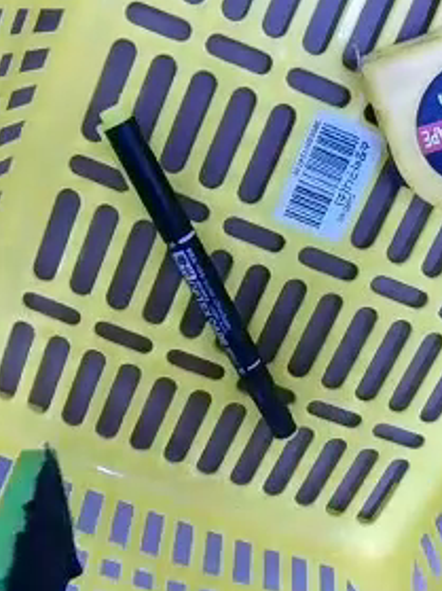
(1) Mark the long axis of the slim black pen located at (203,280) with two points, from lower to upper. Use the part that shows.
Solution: (288,437) and (119,122)
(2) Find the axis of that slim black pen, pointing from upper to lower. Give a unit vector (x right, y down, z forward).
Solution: (0.44, 0.83, 0.34)
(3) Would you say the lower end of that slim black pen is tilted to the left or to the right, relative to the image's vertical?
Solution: Right
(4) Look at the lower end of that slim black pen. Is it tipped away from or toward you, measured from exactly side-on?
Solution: Away
